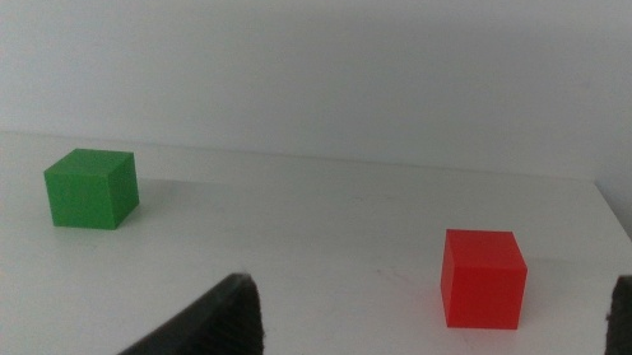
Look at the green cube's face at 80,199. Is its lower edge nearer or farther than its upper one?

Farther.

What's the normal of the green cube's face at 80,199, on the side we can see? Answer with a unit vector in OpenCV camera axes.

x=-0.05, y=0.45, z=-0.89

